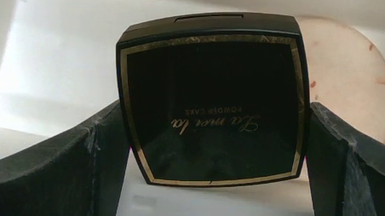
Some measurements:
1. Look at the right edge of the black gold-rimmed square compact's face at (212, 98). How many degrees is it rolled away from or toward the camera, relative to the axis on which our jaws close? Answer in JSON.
{"direction": "none", "degrees": 0}
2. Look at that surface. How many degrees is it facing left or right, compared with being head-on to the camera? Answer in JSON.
{"direction": "left", "degrees": 3}
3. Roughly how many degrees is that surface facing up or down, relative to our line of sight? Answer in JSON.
{"direction": "down", "degrees": 22}
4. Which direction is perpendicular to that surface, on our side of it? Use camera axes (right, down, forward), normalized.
(-0.10, 0.40, -0.91)
